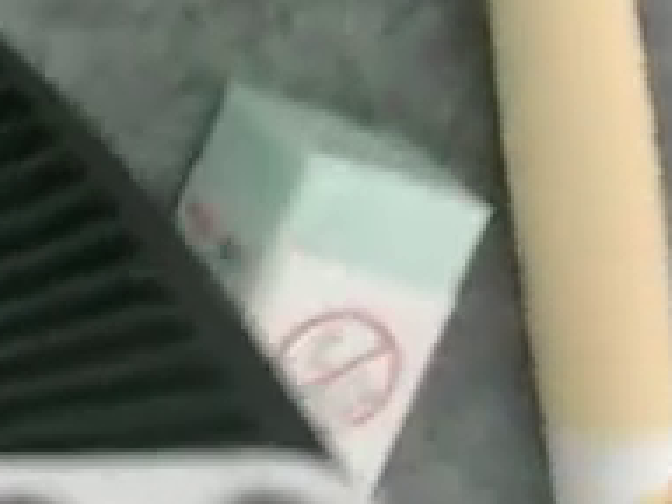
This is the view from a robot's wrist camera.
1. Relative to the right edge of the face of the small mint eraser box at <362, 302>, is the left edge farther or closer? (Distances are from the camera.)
Closer
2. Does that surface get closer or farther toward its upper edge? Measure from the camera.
Closer
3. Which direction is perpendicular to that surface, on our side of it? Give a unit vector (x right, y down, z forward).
x=0.40, y=0.39, z=-0.83
